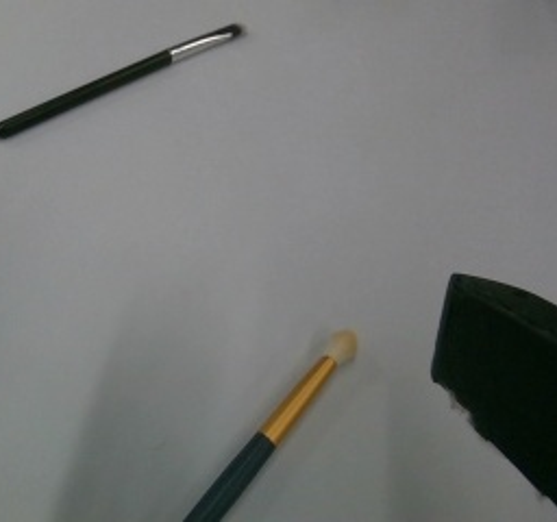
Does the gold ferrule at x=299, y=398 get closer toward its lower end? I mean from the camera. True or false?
true
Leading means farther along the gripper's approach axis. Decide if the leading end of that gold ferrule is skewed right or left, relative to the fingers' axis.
right
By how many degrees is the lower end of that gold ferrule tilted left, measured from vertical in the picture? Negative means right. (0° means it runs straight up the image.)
38
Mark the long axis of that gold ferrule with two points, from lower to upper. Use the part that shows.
x=268, y=439 and x=330, y=358
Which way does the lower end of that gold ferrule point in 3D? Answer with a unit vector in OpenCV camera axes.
[-0.56, 0.62, -0.55]
